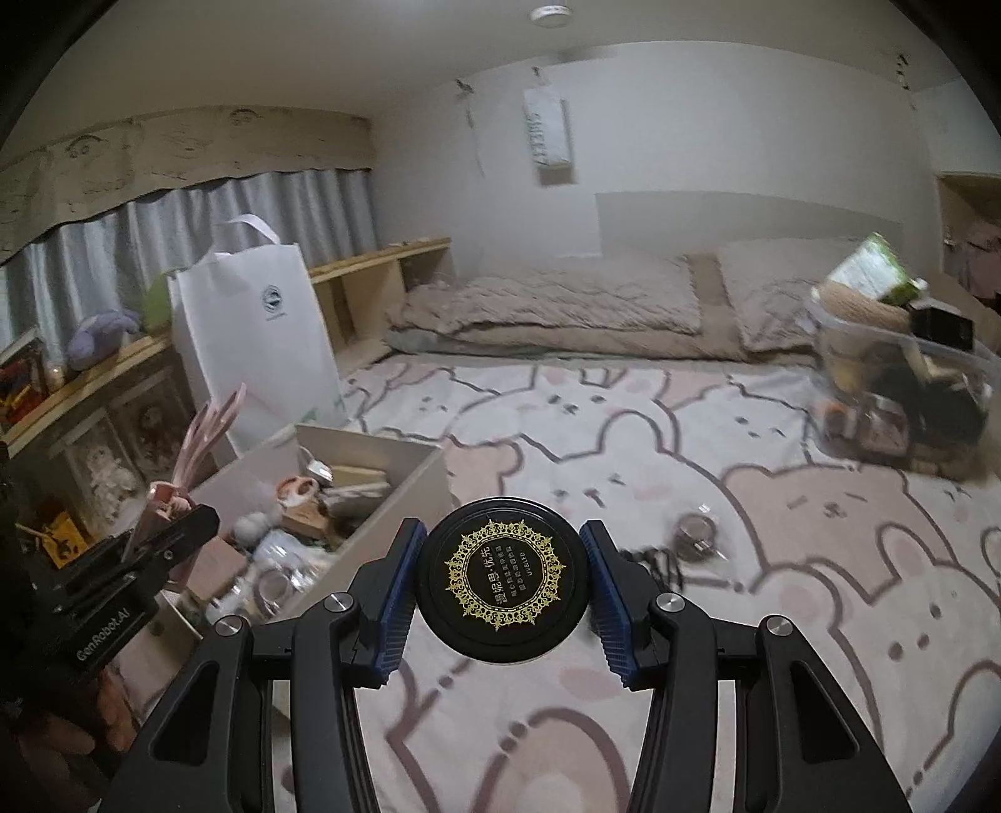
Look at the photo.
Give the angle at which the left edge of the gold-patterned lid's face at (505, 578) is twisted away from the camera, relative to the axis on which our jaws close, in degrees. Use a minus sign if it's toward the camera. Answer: 1
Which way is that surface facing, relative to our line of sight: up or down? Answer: up
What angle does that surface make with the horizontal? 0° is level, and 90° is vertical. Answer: 29°
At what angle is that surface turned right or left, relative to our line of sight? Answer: 0°
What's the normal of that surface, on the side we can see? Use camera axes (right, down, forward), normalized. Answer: [-0.02, -0.61, -0.79]
